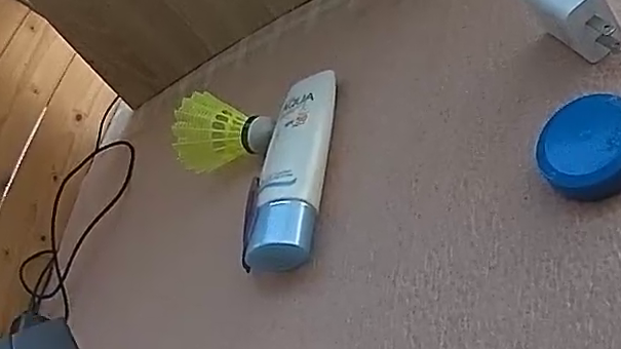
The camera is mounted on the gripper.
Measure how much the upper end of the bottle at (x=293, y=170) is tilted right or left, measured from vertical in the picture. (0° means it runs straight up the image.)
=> Right by 12 degrees
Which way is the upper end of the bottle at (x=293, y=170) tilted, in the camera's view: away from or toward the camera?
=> Away from the camera
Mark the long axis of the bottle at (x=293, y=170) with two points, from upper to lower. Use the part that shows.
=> (x=318, y=67) and (x=272, y=274)
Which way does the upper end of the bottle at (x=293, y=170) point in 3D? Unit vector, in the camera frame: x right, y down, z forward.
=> (0.16, -0.80, 0.58)
